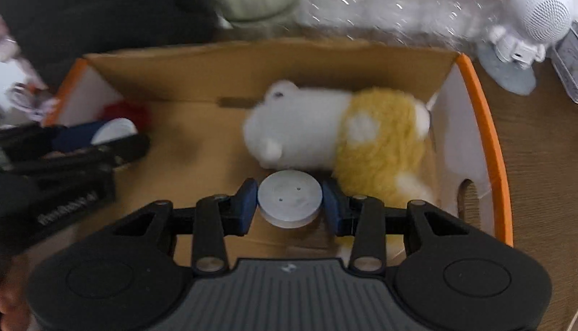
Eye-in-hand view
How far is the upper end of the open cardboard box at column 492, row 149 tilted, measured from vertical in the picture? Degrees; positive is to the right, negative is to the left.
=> -13
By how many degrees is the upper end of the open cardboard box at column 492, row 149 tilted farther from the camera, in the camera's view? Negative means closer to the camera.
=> 22
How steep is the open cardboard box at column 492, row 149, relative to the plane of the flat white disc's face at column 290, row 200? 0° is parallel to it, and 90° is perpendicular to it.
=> 17°
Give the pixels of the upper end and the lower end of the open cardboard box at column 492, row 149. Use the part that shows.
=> column 461, row 54 and column 505, row 247
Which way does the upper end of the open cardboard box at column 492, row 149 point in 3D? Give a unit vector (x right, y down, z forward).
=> [0.08, -0.94, 0.34]
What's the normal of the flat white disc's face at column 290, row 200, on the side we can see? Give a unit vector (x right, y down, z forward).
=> [-0.02, -0.61, -0.79]
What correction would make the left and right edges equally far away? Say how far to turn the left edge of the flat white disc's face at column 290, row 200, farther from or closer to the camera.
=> turn it closer to the camera by 1°
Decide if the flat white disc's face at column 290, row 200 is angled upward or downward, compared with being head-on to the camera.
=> upward
